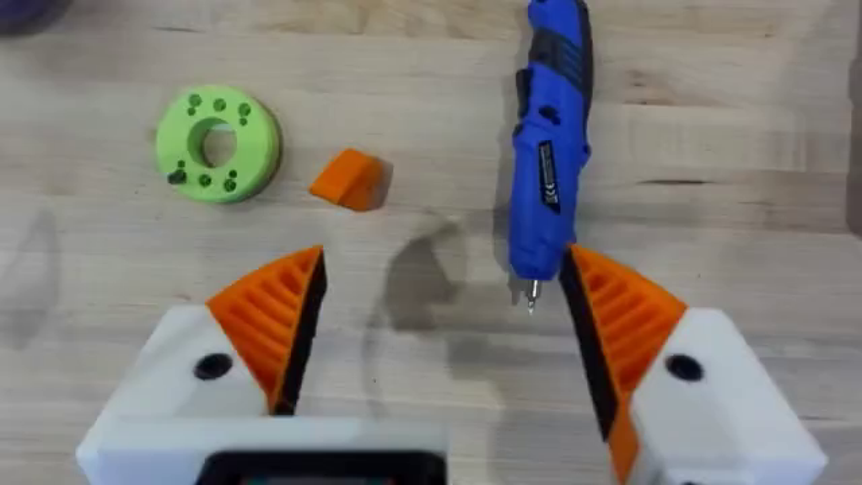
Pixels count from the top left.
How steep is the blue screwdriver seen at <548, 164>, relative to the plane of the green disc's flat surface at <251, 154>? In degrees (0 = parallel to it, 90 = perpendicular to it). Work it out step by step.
Ends: upper <564, 0>; lower <533, 313>
Axis, lower to upper (right, down, forward): x=0.11, y=-0.99, z=0.05
Other normal: x=-0.04, y=0.01, z=-1.00
Result: 3 degrees.

